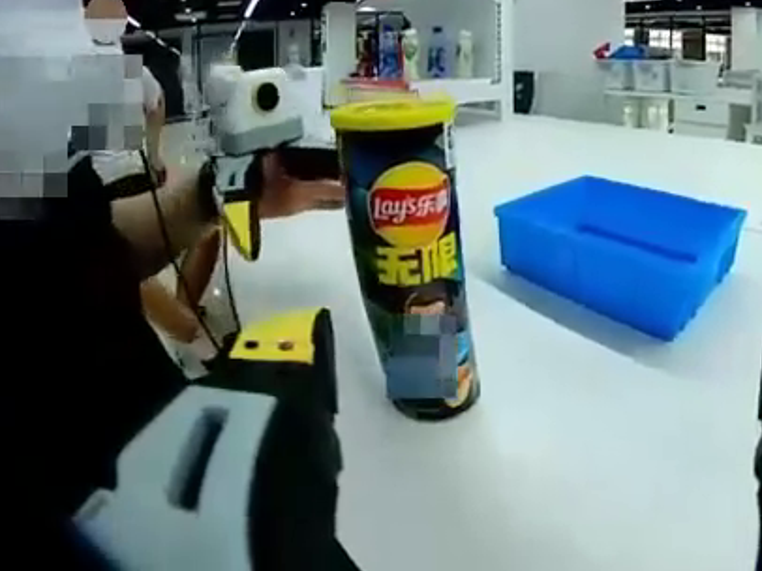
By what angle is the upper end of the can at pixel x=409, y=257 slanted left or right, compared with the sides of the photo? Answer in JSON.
{"direction": "left", "degrees": 8}
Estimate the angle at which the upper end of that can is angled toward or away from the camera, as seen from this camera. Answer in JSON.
{"direction": "toward", "degrees": 35}
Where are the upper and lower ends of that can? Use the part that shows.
x=394, y=91 and x=442, y=419
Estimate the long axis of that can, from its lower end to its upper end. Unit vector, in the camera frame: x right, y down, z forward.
(-0.14, -0.83, -0.54)
